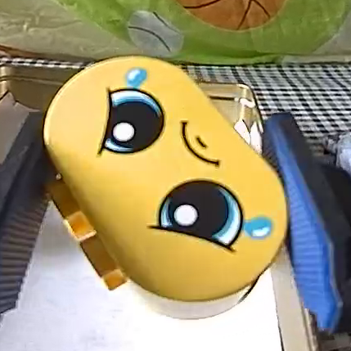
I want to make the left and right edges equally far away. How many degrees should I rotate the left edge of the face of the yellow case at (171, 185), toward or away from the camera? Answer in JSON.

{"turn": "toward", "degrees": 1}

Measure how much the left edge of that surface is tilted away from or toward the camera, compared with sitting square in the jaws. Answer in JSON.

{"direction": "away", "degrees": 3}

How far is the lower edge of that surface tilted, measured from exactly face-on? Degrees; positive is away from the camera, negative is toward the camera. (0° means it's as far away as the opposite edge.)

-21

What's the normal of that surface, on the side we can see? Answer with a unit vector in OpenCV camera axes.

x=-0.02, y=-0.37, z=-0.93

